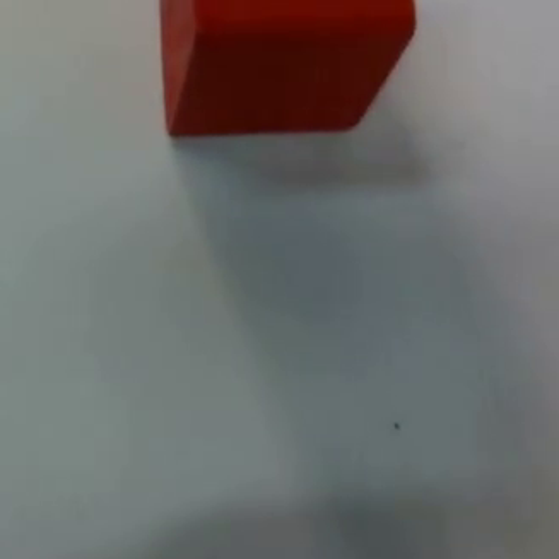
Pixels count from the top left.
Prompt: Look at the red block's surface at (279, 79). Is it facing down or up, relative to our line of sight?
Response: Down.

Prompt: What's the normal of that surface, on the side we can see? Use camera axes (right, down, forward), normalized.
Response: x=0.07, y=0.93, z=-0.37

